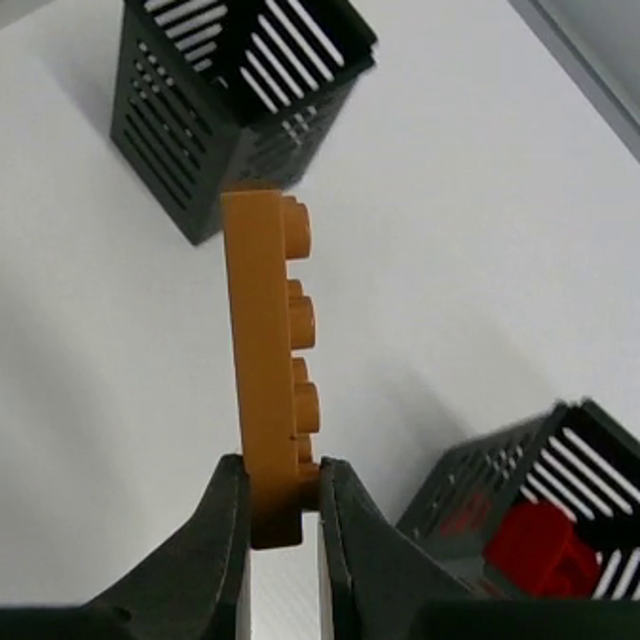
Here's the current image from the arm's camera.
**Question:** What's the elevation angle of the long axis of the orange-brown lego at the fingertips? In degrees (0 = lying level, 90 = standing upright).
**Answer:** 27°.

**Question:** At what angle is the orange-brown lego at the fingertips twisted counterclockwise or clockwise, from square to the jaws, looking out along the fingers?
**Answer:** Counterclockwise by 7°.

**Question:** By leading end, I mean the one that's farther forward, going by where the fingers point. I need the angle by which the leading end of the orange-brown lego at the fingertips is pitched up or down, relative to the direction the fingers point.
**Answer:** Up by 54°.

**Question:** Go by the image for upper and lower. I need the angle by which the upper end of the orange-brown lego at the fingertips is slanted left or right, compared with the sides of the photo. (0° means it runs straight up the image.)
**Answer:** Left by 7°.

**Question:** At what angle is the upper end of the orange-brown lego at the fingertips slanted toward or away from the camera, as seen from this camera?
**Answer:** Toward by 14°.

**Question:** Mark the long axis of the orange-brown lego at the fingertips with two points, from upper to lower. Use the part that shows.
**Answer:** (251, 189) and (292, 544)

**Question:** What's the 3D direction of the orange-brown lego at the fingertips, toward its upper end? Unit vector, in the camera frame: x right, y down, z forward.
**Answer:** x=-0.10, y=-0.98, z=-0.17

